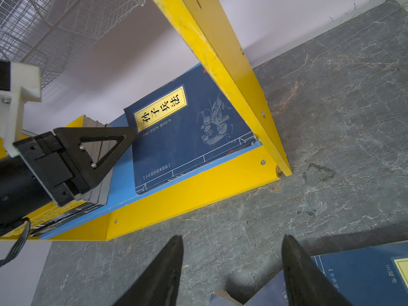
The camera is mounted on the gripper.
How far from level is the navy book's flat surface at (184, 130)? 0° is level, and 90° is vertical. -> 11°
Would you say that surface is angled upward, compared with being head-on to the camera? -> yes
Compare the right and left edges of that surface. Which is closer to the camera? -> the right edge
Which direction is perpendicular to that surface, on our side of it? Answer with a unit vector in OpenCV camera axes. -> [-0.54, -0.21, -0.82]
